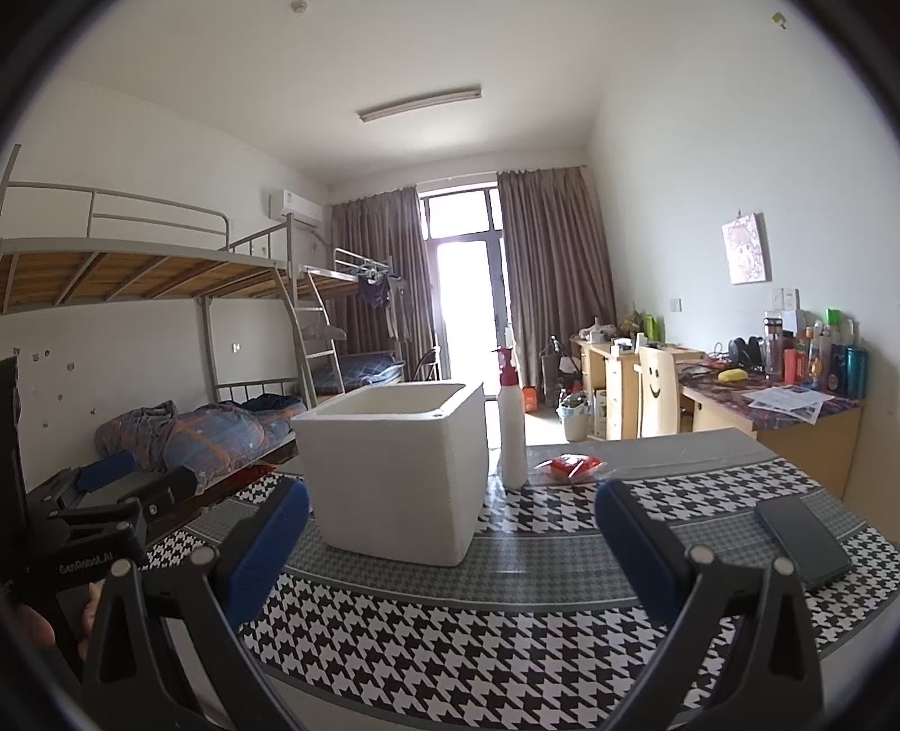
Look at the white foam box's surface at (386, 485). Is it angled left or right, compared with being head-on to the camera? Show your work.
Normal (right, down, forward): (-0.26, 0.15, -0.95)
Result: left
